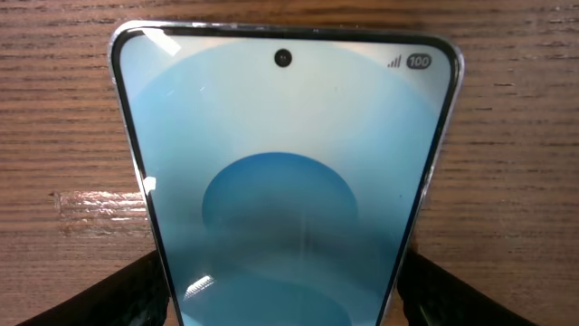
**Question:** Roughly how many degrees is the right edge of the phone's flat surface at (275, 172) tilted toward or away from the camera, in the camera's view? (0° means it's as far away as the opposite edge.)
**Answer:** toward by 3 degrees

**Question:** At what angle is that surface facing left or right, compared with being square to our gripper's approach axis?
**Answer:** 0 degrees

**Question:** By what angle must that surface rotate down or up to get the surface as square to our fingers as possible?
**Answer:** turn it up by 1 degree

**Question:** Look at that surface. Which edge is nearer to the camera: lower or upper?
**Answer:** upper

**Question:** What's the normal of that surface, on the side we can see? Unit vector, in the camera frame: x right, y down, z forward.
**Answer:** x=-0.01, y=0.45, z=-0.89

